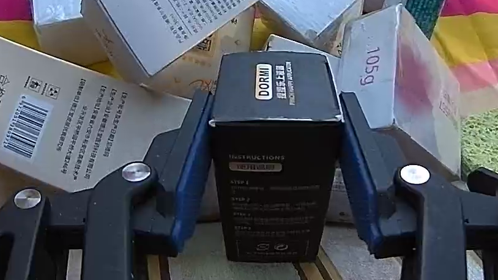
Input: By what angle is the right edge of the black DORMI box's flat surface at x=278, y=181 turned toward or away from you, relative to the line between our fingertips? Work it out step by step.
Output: Normal (right, down, forward): (-0.03, 0.64, -0.77)
Line between the fingertips: (1.00, 0.01, -0.05)
Result: 1° away from me
